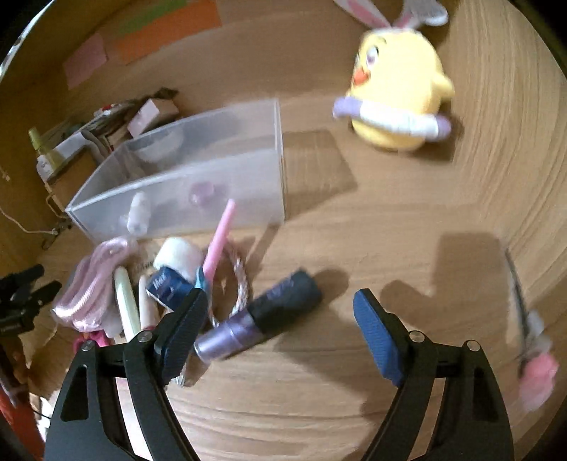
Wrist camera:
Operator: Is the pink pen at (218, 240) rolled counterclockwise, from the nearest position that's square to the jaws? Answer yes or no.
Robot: no
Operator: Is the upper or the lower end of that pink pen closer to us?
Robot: the lower end
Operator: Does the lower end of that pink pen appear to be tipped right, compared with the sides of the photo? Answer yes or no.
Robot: no
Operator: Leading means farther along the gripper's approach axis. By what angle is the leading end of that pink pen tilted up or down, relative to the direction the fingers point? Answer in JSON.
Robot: {"direction": "up", "degrees": 48}
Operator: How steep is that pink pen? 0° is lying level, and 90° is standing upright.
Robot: 11°
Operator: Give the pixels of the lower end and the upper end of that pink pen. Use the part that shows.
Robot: (204, 282) and (234, 200)
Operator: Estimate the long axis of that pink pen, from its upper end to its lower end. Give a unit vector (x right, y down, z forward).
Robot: [-0.20, 0.86, -0.47]
